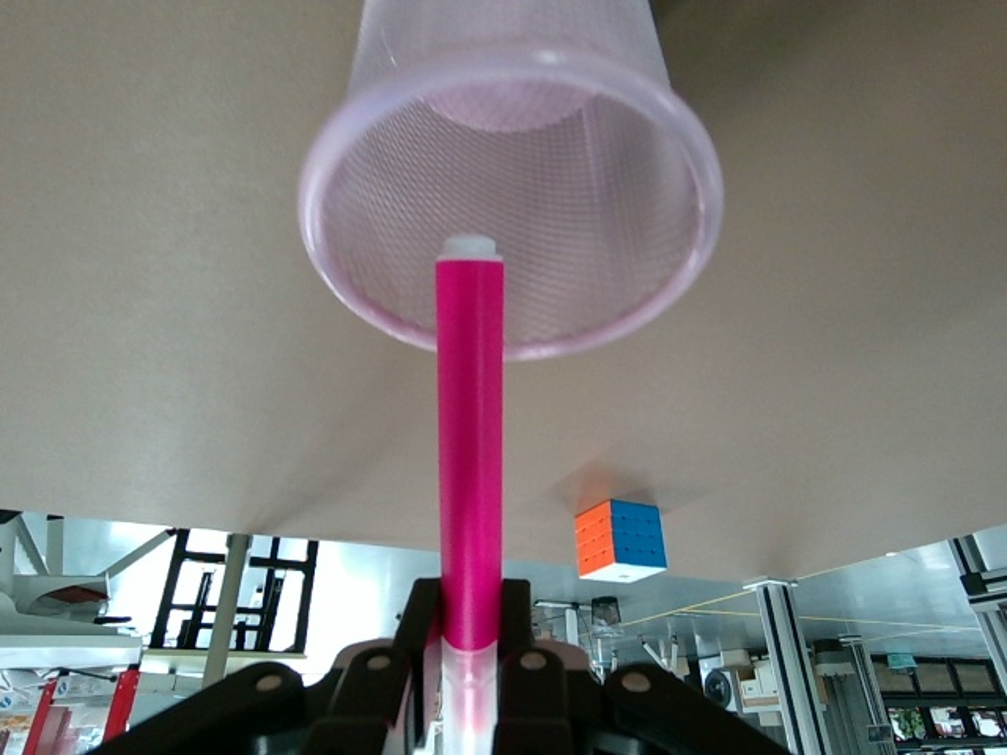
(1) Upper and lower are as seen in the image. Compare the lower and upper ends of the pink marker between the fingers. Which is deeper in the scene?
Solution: lower
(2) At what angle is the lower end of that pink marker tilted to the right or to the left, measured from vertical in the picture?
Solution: 0°
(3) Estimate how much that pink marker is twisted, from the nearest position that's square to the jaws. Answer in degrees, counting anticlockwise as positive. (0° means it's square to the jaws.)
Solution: -2
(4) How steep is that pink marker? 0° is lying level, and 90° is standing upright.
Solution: 45°
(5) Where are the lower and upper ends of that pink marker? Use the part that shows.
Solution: (469, 754) and (471, 236)
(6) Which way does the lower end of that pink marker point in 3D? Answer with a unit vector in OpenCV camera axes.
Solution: (-0.02, 0.97, 0.25)
